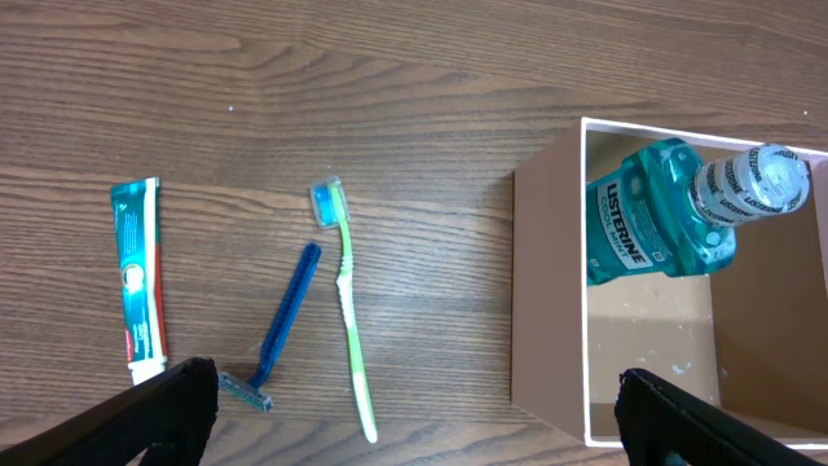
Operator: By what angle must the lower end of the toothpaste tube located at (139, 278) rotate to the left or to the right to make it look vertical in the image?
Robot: Turn it to the left by 5°.
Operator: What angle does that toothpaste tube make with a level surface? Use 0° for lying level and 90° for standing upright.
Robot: 3°.
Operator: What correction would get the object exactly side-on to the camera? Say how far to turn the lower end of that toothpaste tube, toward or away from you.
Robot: Turn it away from me by 12°.
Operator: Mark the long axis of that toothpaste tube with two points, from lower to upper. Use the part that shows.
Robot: (149, 381) and (130, 177)
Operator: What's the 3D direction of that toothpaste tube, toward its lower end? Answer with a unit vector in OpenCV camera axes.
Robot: x=0.22, y=0.95, z=-0.20
